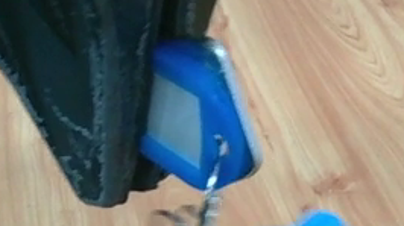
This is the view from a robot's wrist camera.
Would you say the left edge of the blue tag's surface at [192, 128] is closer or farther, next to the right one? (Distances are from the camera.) Farther
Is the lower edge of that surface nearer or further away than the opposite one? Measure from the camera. Further away
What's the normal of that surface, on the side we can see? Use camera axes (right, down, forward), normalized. [-0.67, 0.40, -0.62]
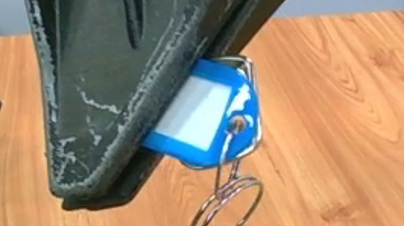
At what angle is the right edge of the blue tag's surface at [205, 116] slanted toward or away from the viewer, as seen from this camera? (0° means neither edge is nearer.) Toward the viewer by 20°
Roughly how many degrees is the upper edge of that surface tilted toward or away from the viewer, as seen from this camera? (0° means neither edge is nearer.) Away from the viewer by 17°
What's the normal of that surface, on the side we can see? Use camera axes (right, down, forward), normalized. [-0.33, -0.28, -0.90]
